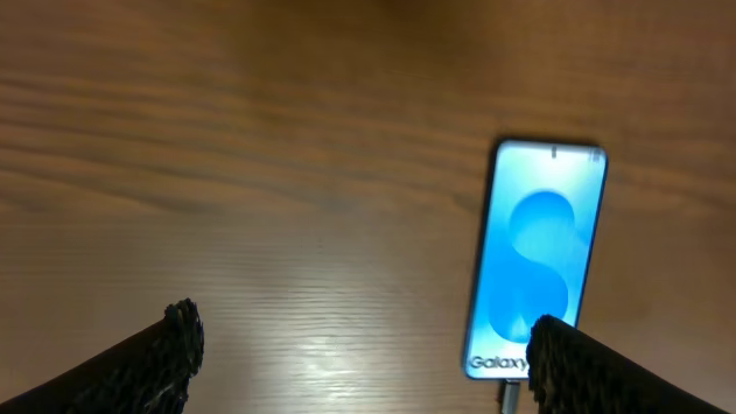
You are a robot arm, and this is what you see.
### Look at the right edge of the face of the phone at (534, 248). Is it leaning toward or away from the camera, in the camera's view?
away

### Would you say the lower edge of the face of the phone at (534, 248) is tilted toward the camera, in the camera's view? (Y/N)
N

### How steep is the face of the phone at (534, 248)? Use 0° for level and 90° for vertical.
2 deg

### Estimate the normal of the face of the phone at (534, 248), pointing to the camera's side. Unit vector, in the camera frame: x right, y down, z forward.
[0.12, 0.20, -0.97]

